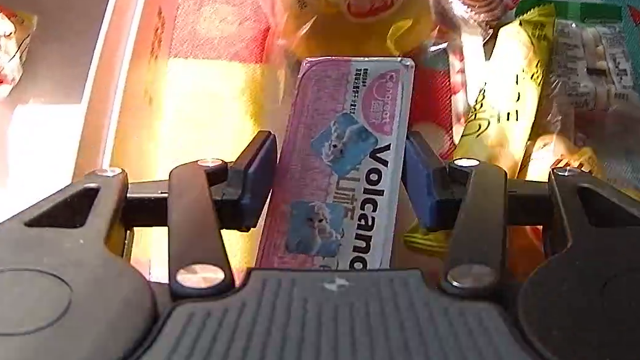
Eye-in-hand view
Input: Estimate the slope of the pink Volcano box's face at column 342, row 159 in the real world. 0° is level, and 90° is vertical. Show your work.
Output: Normal (right, down, forward): x=-0.15, y=-0.22, z=-0.96
Up: x=0.04, y=-0.35, z=-0.94
Result: 13 degrees.
